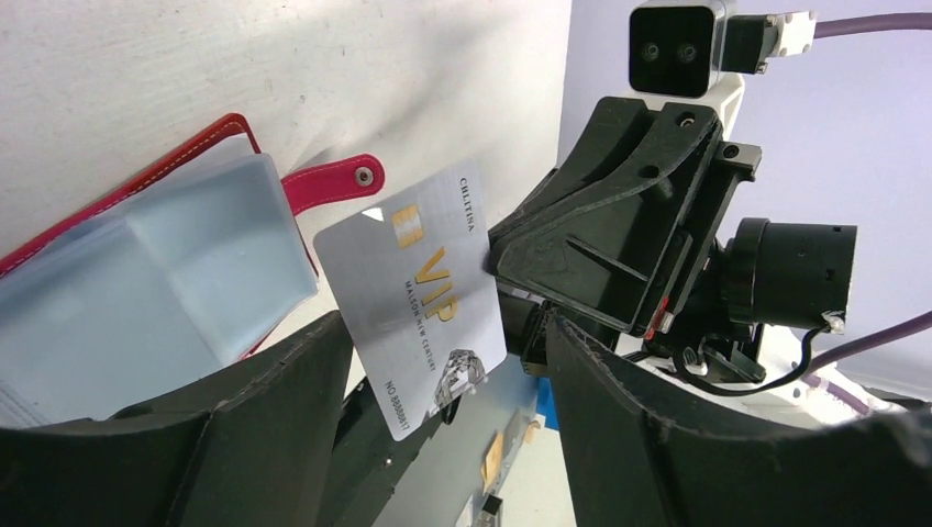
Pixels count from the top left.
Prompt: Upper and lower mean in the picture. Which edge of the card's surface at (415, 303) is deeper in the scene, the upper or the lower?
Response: lower

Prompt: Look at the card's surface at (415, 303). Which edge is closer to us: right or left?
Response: left

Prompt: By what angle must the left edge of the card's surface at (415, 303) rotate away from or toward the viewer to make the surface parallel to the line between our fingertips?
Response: turn it 39° away from the viewer

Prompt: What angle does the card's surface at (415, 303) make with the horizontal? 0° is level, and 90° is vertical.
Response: 25°

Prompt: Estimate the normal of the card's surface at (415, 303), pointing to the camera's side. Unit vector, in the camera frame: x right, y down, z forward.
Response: x=0.62, y=0.31, z=-0.72

